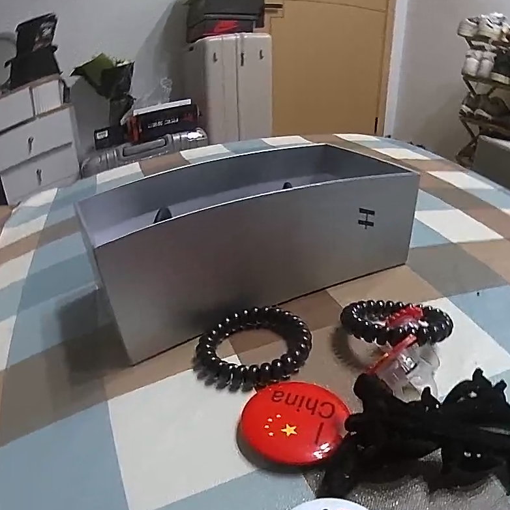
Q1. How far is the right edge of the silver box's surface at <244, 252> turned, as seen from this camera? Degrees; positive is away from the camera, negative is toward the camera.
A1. 28

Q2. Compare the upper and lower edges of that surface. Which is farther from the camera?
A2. lower

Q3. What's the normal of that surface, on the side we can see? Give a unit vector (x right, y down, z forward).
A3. (0.47, 0.36, -0.81)

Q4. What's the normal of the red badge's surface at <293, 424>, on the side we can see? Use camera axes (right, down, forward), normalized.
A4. (-0.09, -0.88, -0.47)

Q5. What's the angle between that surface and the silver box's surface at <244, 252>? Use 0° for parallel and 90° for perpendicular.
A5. 88°

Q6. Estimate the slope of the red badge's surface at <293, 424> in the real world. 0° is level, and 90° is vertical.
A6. 2°

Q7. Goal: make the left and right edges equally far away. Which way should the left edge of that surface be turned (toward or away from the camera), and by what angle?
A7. turn it 3° toward the camera

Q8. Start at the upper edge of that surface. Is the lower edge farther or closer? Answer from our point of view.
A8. closer

